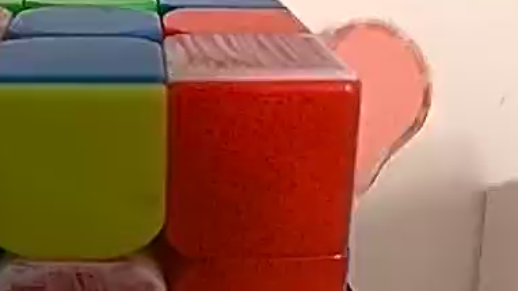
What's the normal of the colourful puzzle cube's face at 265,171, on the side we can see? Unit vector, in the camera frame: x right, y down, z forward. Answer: (0.19, 0.34, -0.92)
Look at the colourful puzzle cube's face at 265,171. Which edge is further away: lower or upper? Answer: the lower edge
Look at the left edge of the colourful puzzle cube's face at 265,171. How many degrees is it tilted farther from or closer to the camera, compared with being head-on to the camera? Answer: 12 degrees closer to the camera
